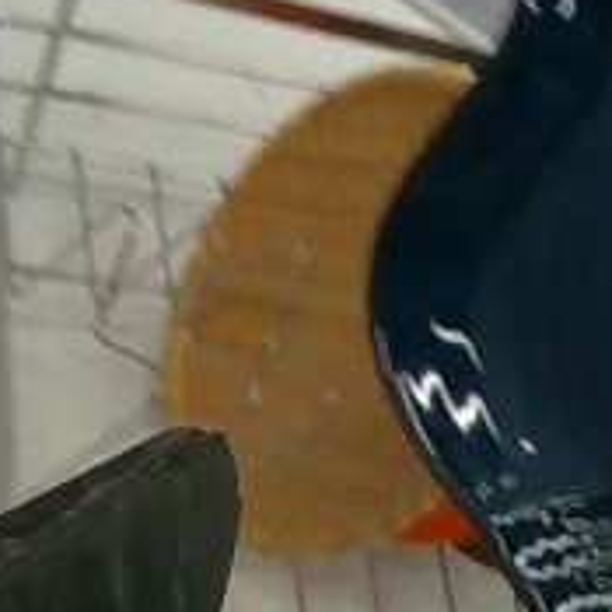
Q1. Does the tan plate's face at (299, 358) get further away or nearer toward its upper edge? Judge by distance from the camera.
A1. further away

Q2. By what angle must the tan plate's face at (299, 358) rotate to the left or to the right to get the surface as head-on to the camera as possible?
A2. turn it 46 deg to the right

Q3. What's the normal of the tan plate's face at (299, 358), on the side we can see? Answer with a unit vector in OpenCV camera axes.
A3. [-0.67, -0.36, -0.65]

